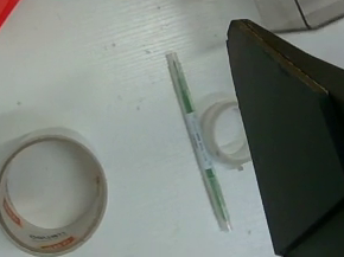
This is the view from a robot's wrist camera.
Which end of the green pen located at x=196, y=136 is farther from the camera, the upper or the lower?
Lower

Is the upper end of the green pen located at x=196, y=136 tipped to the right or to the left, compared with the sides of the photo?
Left

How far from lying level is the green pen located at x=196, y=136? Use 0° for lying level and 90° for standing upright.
0 deg

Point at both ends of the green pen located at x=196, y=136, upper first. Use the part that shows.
x=169, y=53 and x=226, y=231

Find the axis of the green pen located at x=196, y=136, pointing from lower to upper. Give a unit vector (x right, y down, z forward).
[-0.29, -0.94, -0.18]

